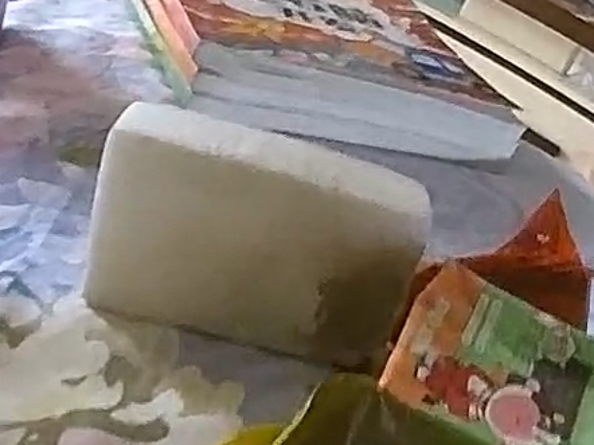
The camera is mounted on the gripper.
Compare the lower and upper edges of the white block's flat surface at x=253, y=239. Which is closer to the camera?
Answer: The upper edge.
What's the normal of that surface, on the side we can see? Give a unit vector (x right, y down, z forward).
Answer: x=0.00, y=0.44, z=-0.90
